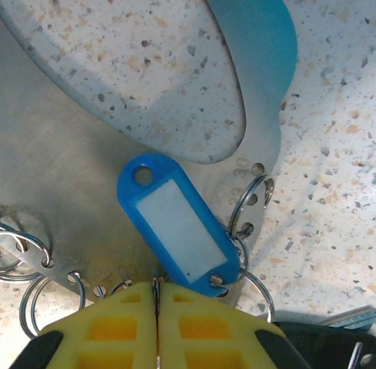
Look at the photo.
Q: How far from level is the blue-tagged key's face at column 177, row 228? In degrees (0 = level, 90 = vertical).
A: 2 deg
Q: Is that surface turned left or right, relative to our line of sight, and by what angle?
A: right by 7 deg
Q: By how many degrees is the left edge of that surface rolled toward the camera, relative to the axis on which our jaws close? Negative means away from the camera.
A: 3
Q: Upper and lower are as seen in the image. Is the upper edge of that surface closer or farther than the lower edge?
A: closer
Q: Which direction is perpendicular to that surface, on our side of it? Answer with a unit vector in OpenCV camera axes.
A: (0.15, 0.10, -0.98)
